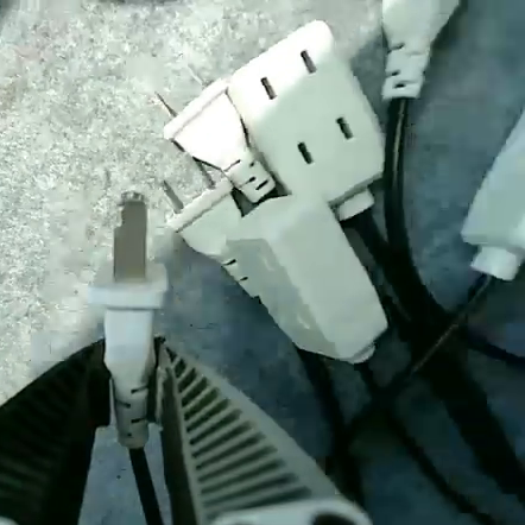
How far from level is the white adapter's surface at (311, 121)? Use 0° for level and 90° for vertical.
16 degrees

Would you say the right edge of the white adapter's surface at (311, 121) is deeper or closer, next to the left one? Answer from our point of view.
deeper

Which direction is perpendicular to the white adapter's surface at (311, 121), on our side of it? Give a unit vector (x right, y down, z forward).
[0.30, 0.12, -0.95]

